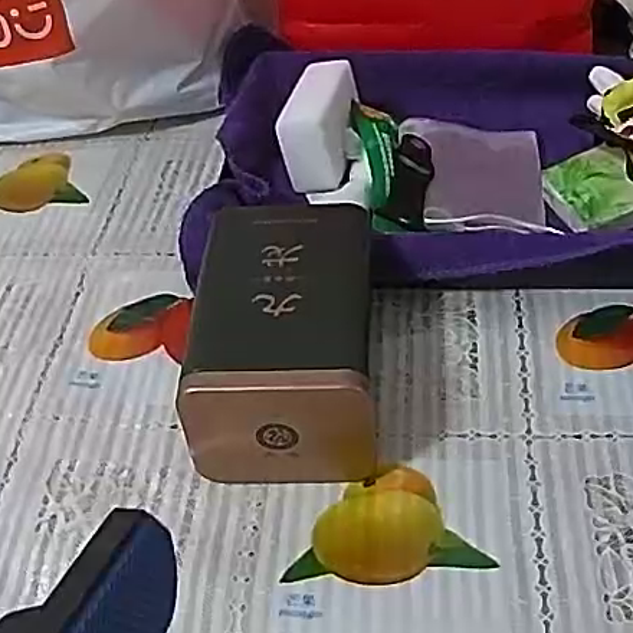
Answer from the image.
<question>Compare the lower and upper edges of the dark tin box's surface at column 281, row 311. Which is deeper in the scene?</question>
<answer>The upper edge</answer>
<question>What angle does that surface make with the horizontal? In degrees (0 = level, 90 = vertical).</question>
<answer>1°</answer>
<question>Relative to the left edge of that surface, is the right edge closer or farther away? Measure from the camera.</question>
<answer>Closer</answer>
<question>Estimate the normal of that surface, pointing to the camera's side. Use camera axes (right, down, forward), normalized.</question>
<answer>x=-0.08, y=-0.71, z=-0.70</answer>
